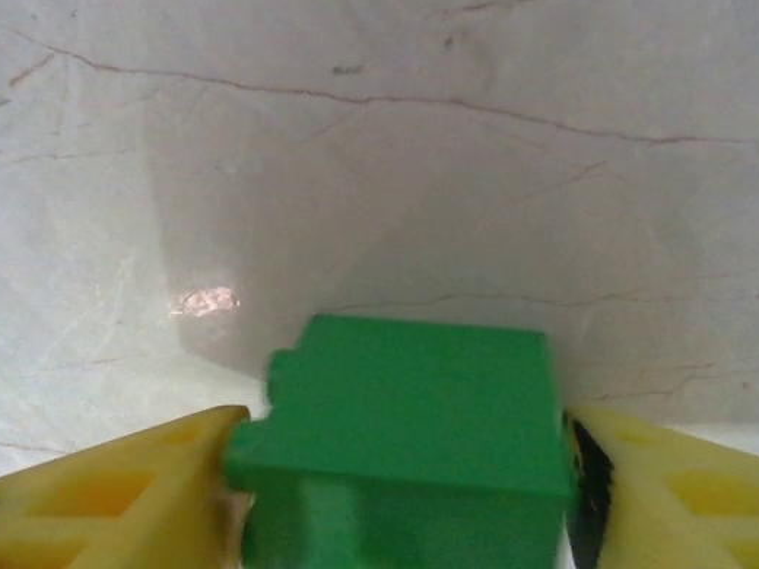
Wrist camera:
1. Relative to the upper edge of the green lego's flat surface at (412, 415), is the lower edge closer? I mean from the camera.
yes
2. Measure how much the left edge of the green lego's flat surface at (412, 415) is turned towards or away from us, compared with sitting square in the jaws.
0°
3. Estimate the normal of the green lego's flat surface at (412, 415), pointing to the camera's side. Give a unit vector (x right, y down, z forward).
x=-0.03, y=-0.83, z=-0.55
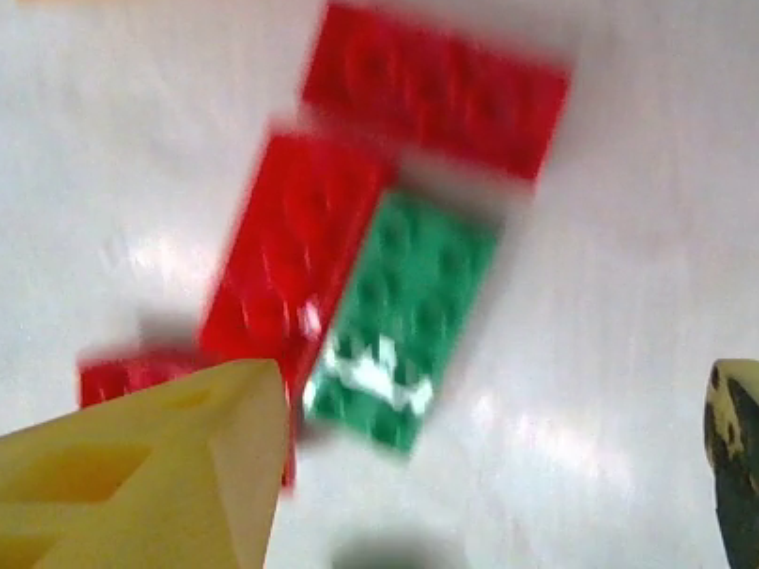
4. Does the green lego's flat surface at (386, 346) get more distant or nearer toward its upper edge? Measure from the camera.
nearer
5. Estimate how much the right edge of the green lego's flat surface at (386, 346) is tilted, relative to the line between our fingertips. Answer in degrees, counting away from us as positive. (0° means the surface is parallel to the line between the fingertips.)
-6
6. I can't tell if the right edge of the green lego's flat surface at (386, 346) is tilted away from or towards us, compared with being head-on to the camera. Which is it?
towards
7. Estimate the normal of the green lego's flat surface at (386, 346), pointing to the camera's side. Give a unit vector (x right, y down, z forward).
x=-0.25, y=0.30, z=-0.92
